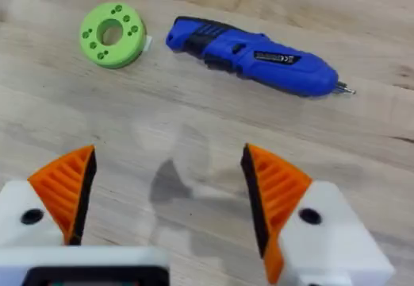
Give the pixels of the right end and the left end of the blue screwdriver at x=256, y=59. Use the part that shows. x=354, y=94 and x=170, y=27
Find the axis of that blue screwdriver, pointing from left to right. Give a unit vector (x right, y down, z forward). (0.91, 0.41, -0.07)
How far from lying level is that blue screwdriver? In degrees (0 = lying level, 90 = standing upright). 2 deg.
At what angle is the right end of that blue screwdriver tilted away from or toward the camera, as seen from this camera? Toward by 2 deg.
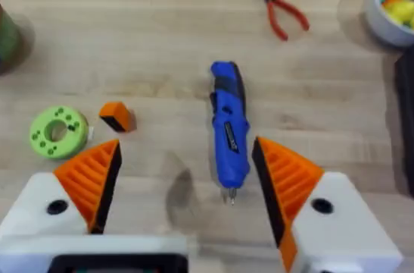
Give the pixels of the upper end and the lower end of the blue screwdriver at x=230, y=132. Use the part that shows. x=225, y=60 and x=234, y=204
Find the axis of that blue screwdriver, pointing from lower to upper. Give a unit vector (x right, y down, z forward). (-0.03, -0.95, 0.30)
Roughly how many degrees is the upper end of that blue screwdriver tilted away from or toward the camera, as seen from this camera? Away by 19 deg.
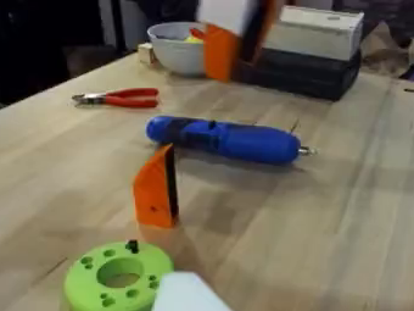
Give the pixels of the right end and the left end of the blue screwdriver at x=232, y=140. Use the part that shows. x=313, y=153 and x=147, y=125
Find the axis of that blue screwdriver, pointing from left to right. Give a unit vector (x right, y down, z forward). (0.92, 0.15, -0.37)
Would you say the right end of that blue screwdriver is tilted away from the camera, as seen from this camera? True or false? False.
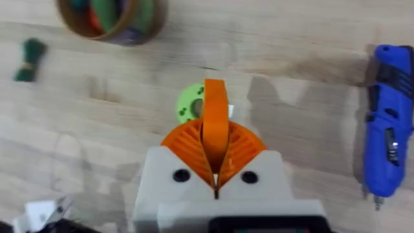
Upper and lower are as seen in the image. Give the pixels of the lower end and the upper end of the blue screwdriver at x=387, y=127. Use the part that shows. x=380, y=210 and x=395, y=43
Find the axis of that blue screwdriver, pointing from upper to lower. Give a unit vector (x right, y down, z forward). (-0.07, 1.00, 0.05)
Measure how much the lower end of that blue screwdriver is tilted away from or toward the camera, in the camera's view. Away by 2 deg.
